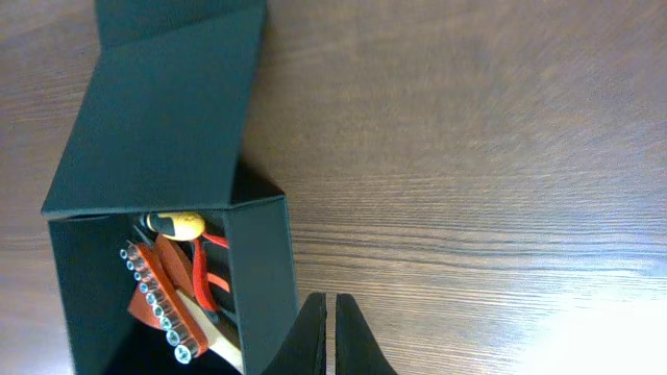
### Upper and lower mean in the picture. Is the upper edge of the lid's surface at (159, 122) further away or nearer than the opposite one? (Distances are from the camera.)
Further away

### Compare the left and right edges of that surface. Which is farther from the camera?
Left

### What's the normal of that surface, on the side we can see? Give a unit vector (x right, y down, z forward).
[-0.34, -0.37, -0.86]

